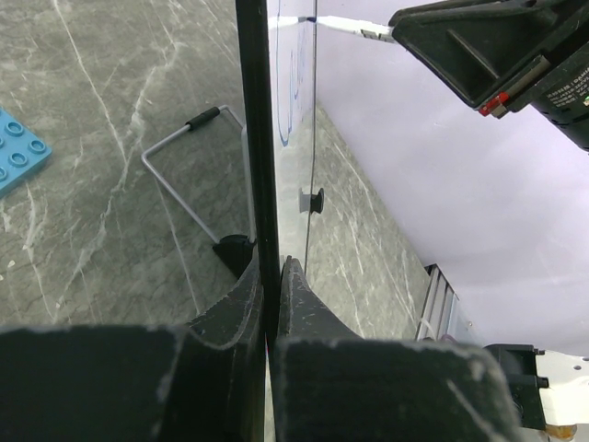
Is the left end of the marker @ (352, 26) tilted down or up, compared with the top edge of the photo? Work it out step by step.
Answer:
Ends: left (308, 17); right (396, 36)
Result: up
